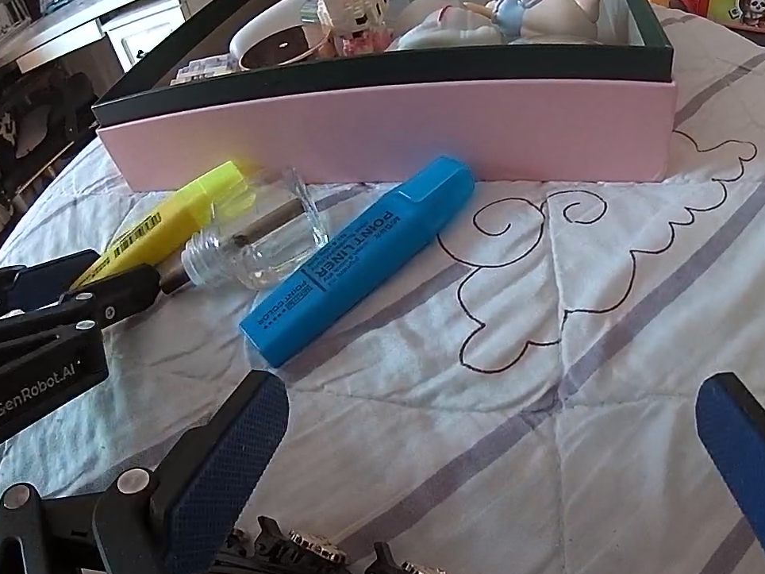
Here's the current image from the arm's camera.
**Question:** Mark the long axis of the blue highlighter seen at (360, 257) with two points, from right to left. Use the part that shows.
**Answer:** (468, 168) and (256, 348)

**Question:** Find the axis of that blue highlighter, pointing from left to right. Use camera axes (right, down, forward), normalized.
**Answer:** (0.73, -0.64, 0.25)

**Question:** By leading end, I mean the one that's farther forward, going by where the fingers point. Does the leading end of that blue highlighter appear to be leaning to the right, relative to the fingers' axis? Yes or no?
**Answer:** yes

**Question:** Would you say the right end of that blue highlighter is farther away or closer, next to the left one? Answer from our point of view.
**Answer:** farther away

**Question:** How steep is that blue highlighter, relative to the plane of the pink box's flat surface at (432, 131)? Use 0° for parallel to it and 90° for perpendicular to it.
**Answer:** 55°

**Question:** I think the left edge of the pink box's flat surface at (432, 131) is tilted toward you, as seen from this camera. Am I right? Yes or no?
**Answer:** no

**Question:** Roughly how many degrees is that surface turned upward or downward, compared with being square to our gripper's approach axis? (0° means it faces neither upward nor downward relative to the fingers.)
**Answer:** 32° down

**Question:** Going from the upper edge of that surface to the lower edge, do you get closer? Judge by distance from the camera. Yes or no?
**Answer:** no

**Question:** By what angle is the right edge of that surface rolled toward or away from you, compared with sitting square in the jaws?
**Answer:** 6° toward

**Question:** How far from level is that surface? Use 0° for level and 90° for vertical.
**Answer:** 89°

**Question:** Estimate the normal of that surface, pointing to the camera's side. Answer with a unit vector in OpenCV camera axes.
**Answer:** (-0.23, 0.78, -0.58)

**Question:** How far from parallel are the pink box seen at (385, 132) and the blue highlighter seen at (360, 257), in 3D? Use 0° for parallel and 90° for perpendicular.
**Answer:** 55°

